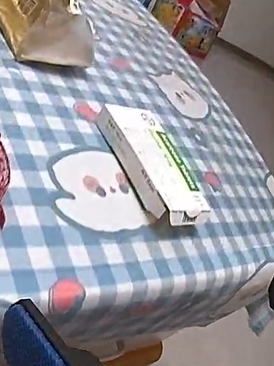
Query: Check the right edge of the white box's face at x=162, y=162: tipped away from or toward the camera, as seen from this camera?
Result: away
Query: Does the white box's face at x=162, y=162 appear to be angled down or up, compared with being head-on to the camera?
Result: up
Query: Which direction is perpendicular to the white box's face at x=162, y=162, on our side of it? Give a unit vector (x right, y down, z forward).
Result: [0.55, -0.65, -0.53]
